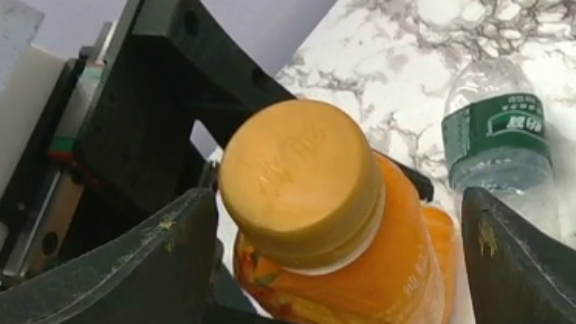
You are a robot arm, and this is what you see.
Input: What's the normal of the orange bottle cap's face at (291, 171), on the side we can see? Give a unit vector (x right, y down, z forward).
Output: x=-0.29, y=-0.45, z=-0.85
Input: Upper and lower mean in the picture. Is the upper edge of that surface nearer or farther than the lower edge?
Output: farther
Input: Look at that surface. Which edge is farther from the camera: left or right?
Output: left
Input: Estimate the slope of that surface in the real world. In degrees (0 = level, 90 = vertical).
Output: 28 deg
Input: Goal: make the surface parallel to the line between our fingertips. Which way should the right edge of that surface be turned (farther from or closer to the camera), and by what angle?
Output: turn it 10 deg farther from the camera
